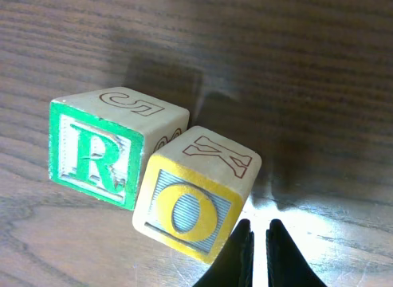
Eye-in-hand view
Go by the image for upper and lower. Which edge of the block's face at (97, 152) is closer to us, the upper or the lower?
the upper edge
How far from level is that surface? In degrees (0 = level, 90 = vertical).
3 degrees
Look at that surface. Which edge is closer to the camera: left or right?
the right edge
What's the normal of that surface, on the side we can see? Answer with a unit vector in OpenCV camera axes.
(-0.35, 0.30, -0.89)
